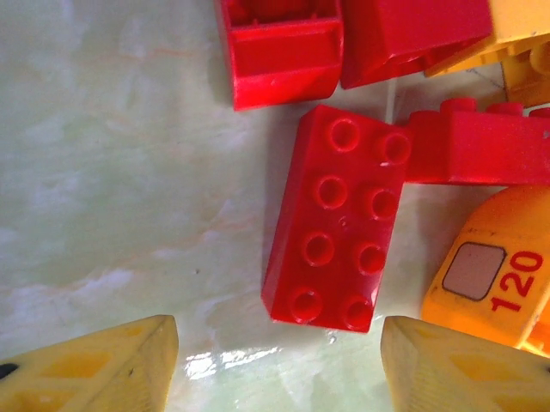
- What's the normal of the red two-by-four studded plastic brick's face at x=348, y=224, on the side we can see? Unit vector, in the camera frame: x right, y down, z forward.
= x=0.15, y=0.05, z=-0.99
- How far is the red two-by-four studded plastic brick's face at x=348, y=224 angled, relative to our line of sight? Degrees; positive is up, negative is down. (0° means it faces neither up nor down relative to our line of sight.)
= -6
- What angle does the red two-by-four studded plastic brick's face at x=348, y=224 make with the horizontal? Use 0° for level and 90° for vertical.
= 3 degrees
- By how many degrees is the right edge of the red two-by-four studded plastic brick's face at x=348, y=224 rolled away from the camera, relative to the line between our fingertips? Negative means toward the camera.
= 10
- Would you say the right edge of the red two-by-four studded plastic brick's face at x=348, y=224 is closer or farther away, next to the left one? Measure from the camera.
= farther away
